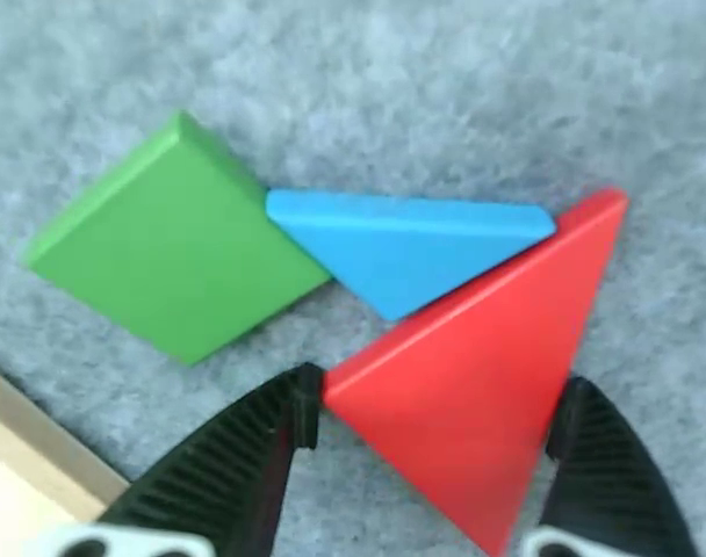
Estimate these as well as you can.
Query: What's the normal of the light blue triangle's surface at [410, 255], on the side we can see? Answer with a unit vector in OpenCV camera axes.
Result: x=0.08, y=0.61, z=-0.79
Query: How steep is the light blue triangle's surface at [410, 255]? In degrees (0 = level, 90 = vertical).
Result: 9 deg
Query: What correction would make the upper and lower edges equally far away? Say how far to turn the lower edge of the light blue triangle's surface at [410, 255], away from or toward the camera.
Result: Turn it 36 deg toward the camera
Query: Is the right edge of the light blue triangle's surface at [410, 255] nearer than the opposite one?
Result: No
